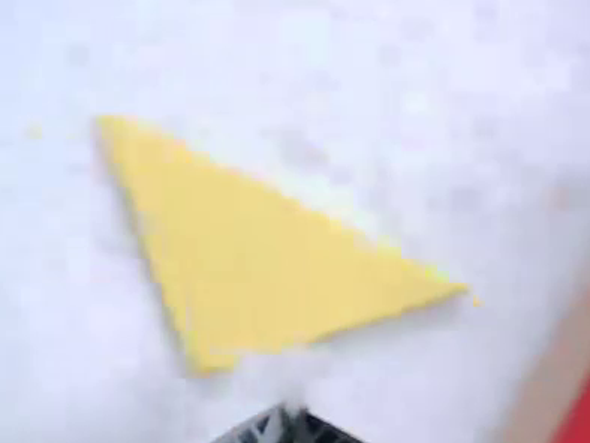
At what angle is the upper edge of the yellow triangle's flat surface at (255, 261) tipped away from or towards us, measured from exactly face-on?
4 degrees away.
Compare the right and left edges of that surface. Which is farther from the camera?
Left.
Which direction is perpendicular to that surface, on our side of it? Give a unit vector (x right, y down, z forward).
(-0.14, -0.13, -0.98)
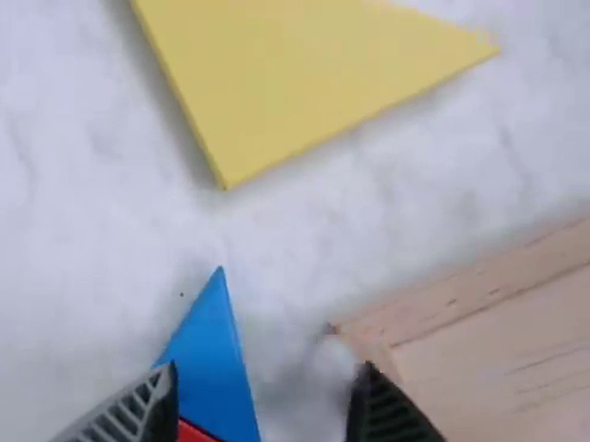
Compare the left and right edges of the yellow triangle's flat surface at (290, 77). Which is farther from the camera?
Right.
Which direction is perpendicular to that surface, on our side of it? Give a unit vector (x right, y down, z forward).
(0.17, -0.03, -0.98)
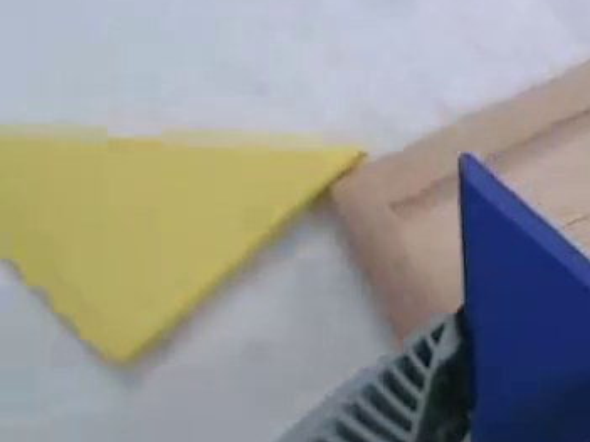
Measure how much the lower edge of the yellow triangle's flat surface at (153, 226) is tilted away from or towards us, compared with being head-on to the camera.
6 degrees towards.
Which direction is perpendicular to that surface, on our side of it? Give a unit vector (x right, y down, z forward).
(-0.26, -0.10, -0.96)
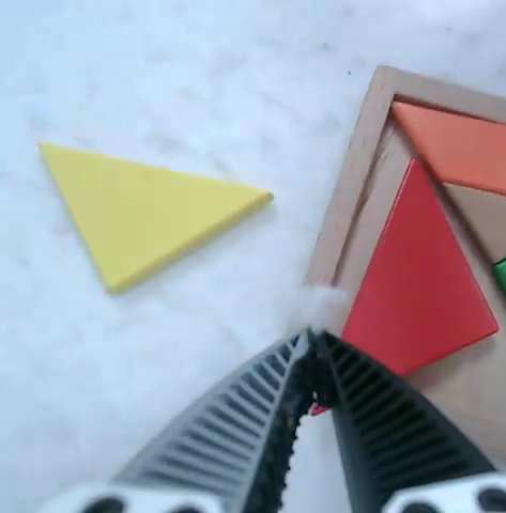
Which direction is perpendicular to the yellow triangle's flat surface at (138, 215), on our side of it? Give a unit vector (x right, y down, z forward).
(-0.27, -0.19, -0.94)
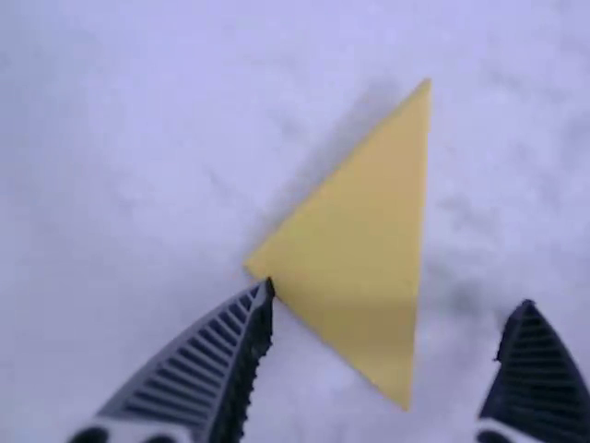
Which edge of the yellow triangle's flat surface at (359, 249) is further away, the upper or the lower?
Lower.
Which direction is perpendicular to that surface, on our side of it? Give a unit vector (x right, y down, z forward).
(-0.15, 0.32, -0.94)
